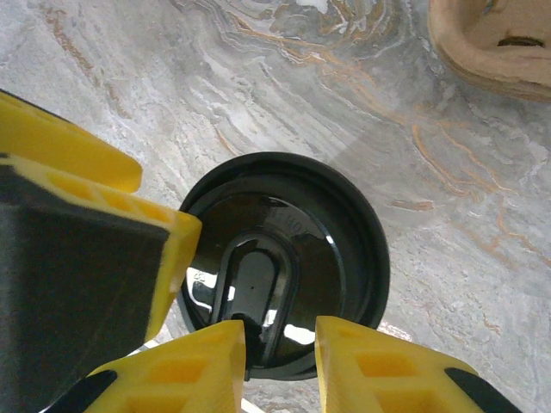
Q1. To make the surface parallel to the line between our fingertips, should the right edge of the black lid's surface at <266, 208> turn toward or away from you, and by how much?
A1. Turn it away from me by 18°

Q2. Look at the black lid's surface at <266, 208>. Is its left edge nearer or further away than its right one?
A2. Further away

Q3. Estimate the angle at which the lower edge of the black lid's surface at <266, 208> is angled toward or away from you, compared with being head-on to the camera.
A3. 0°

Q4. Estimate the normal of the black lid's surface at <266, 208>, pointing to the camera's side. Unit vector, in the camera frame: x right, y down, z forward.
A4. x=-0.32, y=-0.01, z=-0.95

